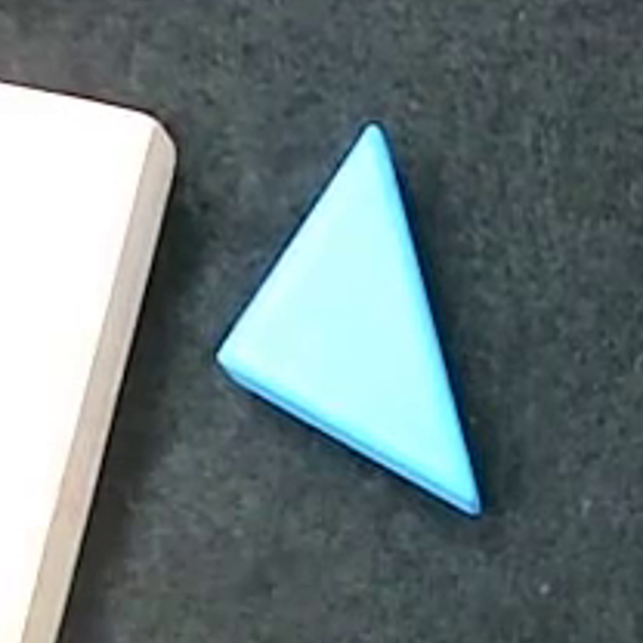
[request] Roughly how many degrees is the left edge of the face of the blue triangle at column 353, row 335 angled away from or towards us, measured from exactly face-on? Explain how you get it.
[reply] Normal (right, down, forward): x=-0.18, y=-0.33, z=-0.93
Result: 10 degrees away
